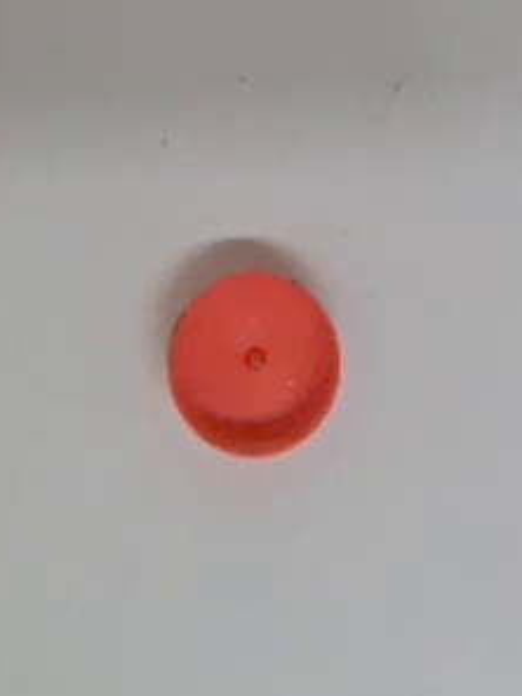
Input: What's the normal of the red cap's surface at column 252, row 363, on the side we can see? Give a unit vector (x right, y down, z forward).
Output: [-0.05, 0.05, -1.00]
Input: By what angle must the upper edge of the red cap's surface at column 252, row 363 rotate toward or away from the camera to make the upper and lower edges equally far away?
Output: Turn it 3° away from the camera.
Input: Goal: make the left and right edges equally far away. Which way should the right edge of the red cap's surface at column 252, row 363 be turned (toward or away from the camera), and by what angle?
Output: Turn it 3° away from the camera.
